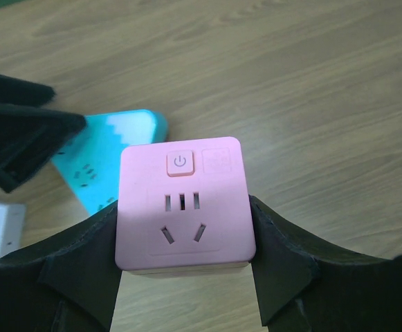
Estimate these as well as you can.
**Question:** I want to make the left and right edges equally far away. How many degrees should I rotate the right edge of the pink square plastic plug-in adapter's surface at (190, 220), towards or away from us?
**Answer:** turn it away from us by 4 deg

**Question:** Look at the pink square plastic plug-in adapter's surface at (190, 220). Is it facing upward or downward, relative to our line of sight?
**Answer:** upward

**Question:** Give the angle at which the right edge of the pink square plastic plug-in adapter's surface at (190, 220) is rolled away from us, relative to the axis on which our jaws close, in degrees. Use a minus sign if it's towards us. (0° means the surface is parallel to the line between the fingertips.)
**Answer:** -1

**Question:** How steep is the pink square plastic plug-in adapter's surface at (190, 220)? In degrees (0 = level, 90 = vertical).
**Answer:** 14 deg

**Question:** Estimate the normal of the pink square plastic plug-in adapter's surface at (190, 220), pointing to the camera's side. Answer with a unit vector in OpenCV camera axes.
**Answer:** [-0.03, -0.33, -0.94]

